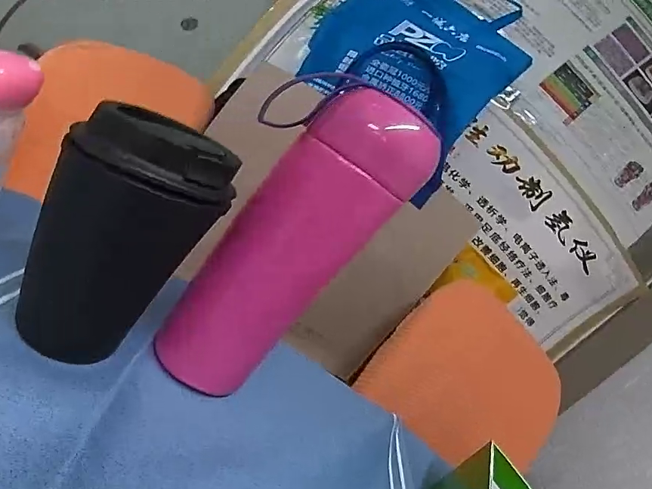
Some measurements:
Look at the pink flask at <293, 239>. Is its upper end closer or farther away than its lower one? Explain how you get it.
Ends: upper <417, 112>; lower <180, 381>
Axis, lower to upper (right, down, forward): x=0.65, y=-0.74, z=-0.18
Result: closer
